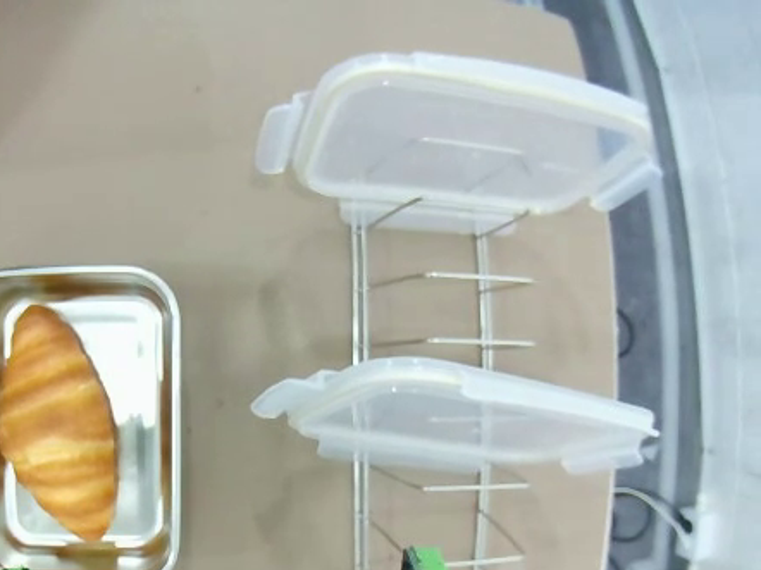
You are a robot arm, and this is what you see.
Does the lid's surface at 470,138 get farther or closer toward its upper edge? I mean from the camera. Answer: Closer.
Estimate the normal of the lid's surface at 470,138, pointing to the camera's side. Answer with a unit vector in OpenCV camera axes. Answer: [0.04, 0.97, -0.24]
